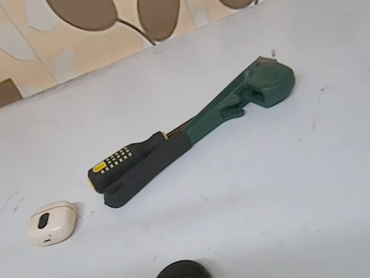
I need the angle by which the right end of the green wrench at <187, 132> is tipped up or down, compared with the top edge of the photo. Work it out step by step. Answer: Ends: right <289, 65>; left <96, 192>
Result: 33° up
